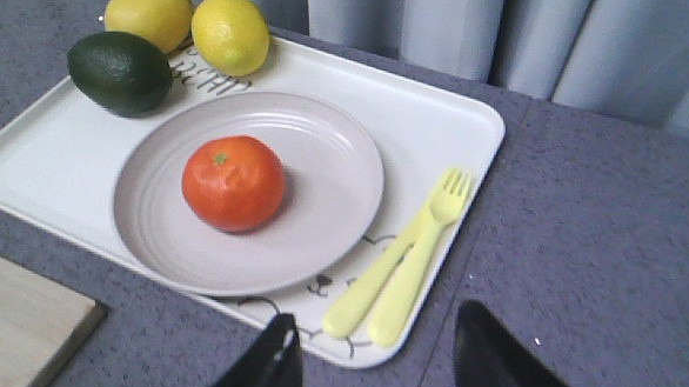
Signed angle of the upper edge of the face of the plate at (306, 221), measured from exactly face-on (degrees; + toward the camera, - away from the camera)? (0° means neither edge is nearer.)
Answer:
-38
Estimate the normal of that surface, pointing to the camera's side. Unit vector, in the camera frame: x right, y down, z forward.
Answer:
x=-0.05, y=-0.65, z=-0.76
